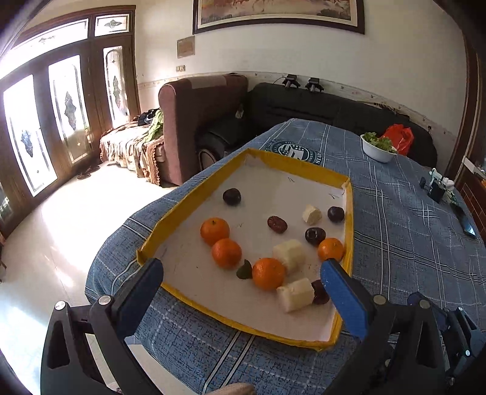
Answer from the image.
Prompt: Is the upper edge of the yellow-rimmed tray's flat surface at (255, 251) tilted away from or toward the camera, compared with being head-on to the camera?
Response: Away

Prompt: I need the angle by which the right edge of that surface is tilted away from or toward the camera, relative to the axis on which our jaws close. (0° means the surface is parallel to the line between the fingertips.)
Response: 2° away

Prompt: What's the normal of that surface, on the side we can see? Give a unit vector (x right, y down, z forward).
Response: (0.05, -0.78, -0.62)

